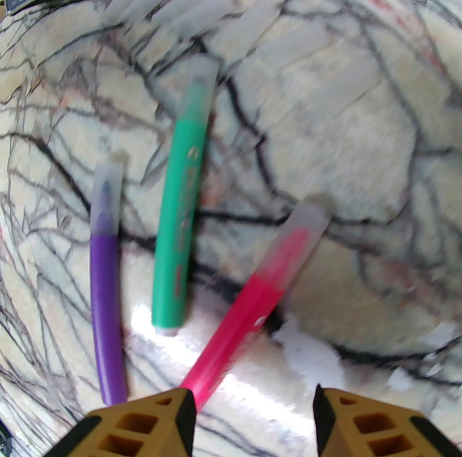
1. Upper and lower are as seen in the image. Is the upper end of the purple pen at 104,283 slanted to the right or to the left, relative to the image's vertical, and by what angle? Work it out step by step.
Ends: upper 110,159; lower 117,405
Result: 2 deg left
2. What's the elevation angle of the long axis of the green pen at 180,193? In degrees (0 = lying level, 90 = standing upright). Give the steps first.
Ends: upper 206,55; lower 166,335
Axis, lower to upper (right, down, forward): x=0.11, y=-0.99, z=0.05
Up: x=-0.20, y=-0.04, z=-0.98
Result: 2 deg
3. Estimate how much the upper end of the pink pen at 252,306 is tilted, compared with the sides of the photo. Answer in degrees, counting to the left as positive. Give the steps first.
Ends: upper 318,205; lower 184,402
Result: -34
